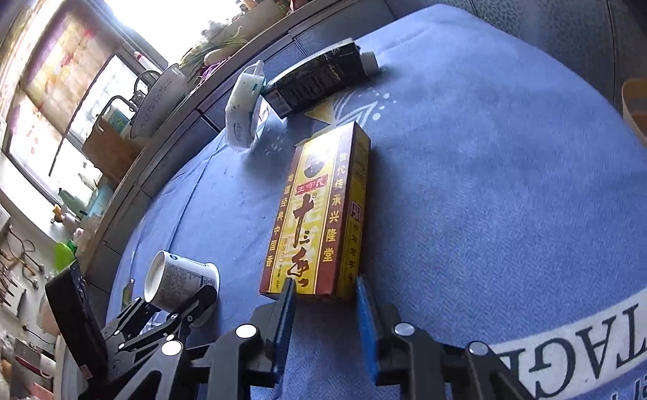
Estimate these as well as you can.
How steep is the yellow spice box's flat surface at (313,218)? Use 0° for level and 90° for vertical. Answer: 1 degree
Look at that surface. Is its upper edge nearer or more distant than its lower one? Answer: more distant
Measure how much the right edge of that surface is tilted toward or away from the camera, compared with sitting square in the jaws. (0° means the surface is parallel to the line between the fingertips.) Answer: toward the camera by 34 degrees
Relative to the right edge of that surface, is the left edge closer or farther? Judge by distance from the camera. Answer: farther
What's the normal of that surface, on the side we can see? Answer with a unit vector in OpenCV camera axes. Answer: [-0.56, -0.51, -0.65]
